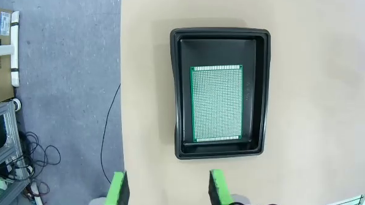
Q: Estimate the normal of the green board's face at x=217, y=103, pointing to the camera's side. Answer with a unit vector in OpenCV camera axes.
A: x=0.05, y=0.25, z=-0.97
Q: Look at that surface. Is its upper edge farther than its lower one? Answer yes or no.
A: no
